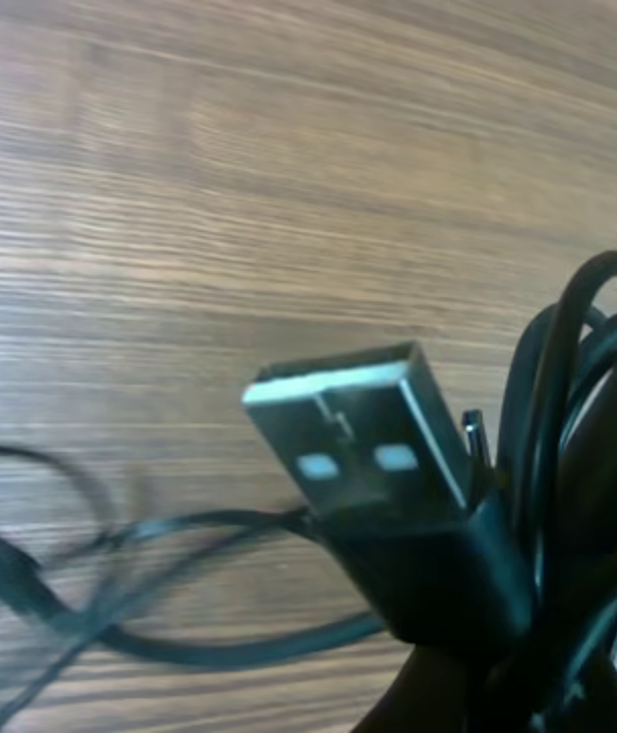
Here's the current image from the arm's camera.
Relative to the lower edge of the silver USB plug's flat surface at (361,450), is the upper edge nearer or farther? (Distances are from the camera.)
nearer
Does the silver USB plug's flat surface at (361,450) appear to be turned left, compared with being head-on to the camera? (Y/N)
Y
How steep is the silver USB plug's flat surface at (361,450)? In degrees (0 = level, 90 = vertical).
48 deg
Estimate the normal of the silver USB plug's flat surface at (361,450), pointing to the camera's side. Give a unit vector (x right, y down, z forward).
(-0.28, 0.51, -0.82)
